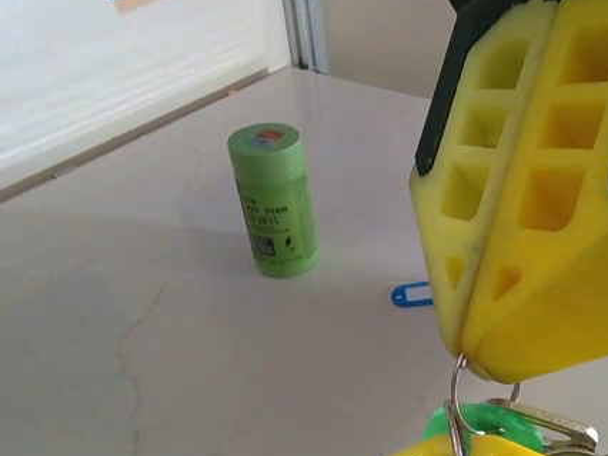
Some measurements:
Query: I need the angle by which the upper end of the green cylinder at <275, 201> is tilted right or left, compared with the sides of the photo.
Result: 9° left
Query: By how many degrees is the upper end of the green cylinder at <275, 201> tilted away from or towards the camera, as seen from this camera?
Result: 30° towards the camera
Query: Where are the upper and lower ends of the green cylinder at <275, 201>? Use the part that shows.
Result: <263, 124> and <288, 276>
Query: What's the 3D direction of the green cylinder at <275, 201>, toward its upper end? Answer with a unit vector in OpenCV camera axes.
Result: (-0.11, -0.84, -0.53)
